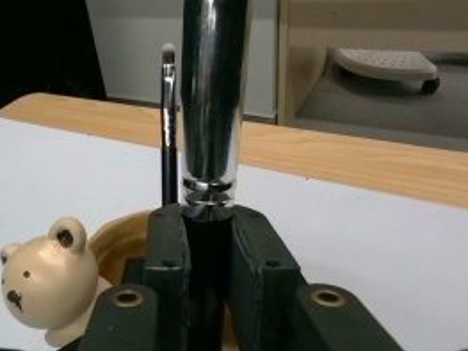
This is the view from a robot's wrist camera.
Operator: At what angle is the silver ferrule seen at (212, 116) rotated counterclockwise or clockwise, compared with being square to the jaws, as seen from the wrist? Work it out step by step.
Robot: Ends: lower (206, 218); upper (218, 0)
Axis, upper to lower (right, down, forward): x=-0.07, y=0.93, z=0.35
Fingers: x=-0.16, y=-0.21, z=0.96
Result: 0°
